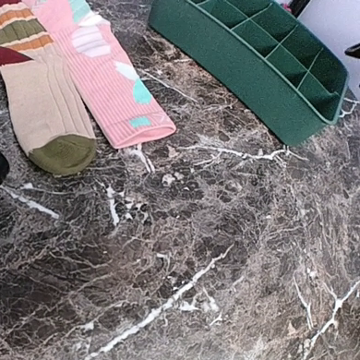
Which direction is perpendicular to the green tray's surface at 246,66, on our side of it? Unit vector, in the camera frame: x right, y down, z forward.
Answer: x=-0.61, y=0.62, z=-0.50
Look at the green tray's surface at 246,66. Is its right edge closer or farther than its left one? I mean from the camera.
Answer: closer
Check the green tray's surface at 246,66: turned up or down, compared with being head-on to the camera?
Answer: down
